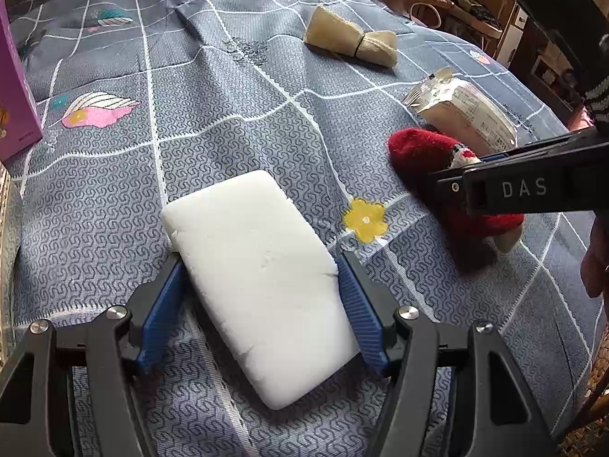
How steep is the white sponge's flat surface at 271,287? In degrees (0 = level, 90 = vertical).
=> 6 degrees
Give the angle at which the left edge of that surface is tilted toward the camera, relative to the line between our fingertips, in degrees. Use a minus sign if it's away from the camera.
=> 6
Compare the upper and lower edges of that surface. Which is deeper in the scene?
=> the upper edge
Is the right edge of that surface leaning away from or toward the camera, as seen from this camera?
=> away from the camera
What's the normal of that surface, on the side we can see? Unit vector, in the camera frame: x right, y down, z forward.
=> (0.25, -0.43, -0.87)
